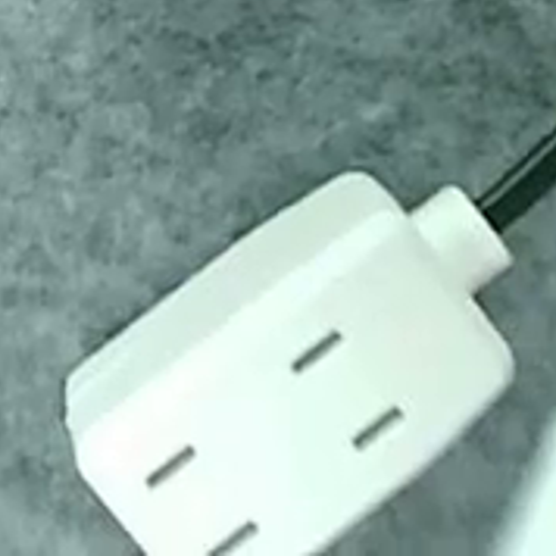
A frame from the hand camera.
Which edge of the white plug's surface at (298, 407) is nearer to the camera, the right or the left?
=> Left
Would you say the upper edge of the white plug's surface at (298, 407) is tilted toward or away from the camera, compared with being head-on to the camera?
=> Toward
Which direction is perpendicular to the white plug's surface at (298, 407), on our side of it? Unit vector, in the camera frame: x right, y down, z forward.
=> x=0.22, y=0.26, z=-0.94
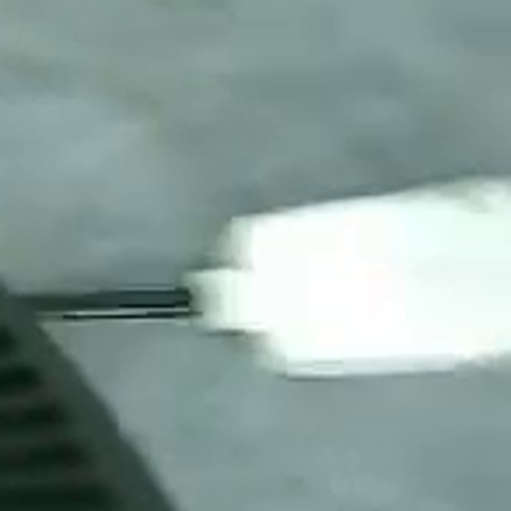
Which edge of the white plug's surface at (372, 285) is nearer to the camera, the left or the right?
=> Left
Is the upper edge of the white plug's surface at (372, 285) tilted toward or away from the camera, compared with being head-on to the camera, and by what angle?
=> Away by 11 deg
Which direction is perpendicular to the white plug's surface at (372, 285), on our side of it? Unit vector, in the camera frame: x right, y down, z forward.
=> x=0.24, y=-0.19, z=-0.95
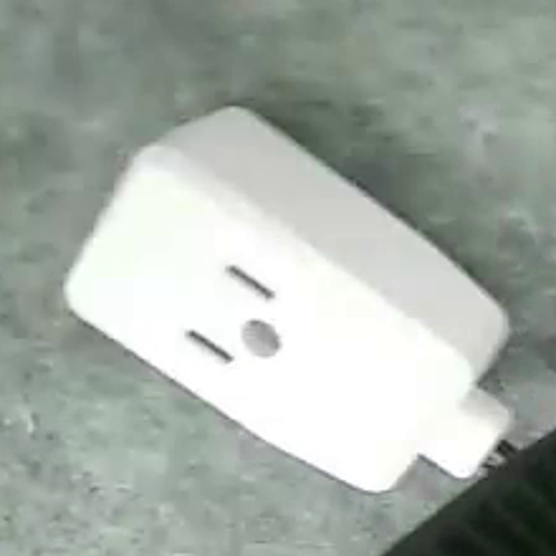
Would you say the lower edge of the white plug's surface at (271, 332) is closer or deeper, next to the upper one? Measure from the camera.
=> Deeper
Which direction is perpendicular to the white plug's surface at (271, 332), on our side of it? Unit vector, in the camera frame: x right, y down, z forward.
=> x=-0.42, y=0.41, z=-0.81
